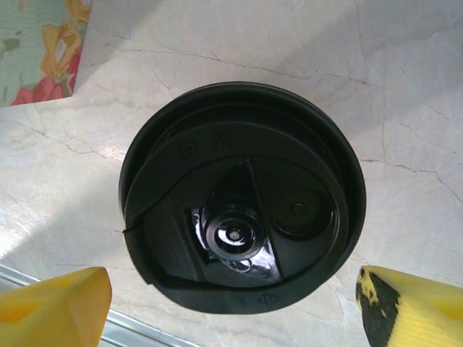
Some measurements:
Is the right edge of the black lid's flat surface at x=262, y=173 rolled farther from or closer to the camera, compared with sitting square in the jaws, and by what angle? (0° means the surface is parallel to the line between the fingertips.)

5 degrees closer to the camera

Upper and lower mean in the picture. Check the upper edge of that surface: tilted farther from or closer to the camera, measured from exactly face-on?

closer to the camera

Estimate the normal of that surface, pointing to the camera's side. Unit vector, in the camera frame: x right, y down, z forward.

[-0.08, 0.31, -0.95]

